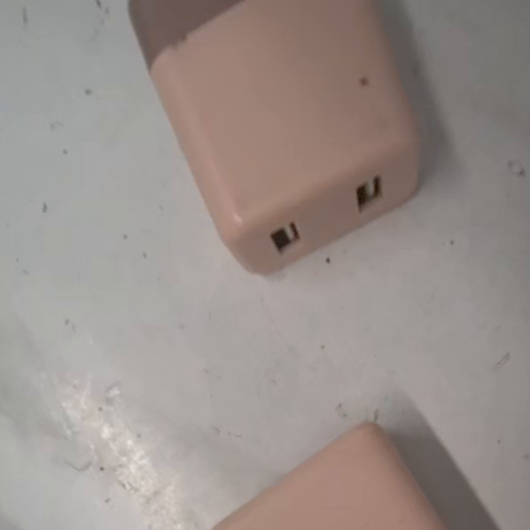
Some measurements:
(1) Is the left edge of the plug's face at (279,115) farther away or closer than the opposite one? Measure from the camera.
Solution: Farther away.
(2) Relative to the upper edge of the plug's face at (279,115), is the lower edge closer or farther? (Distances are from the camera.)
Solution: Closer.
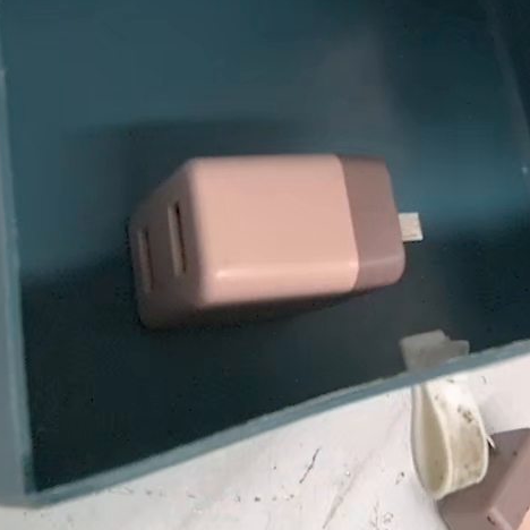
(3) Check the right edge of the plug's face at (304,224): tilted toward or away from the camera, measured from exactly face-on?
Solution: Away from the camera.
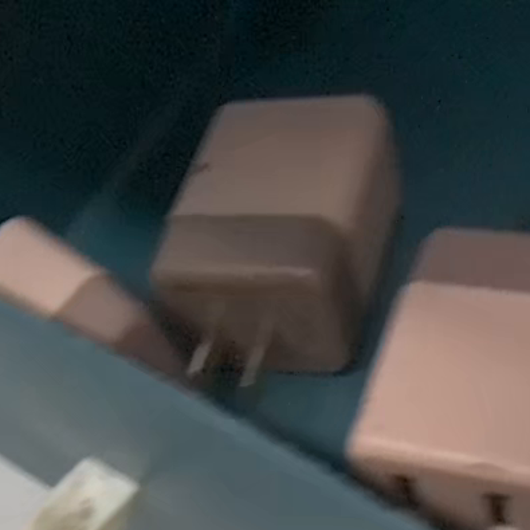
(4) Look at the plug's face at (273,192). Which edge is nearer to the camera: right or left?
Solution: The right edge.
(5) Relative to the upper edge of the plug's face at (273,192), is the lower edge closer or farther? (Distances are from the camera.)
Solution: Closer.
